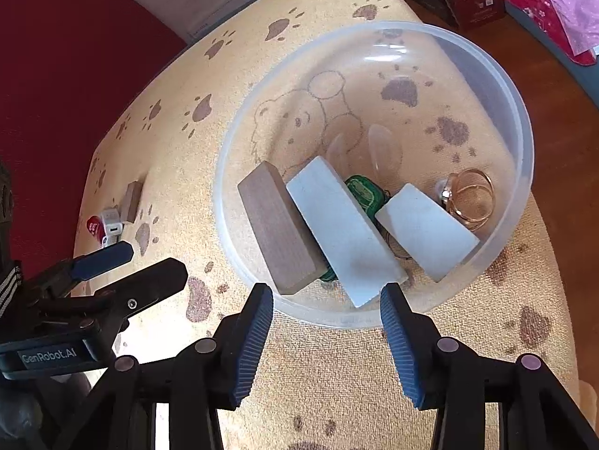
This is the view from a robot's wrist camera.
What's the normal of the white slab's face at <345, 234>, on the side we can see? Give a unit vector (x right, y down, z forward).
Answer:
(-0.56, -0.20, -0.80)
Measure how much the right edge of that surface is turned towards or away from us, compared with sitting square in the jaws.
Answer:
29° towards us.
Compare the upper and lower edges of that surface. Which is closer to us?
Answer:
The lower edge.
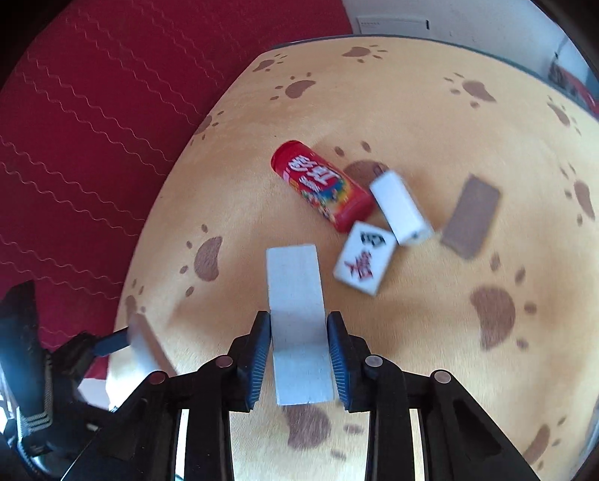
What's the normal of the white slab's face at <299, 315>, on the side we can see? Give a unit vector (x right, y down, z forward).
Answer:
(-0.05, -0.44, -0.90)
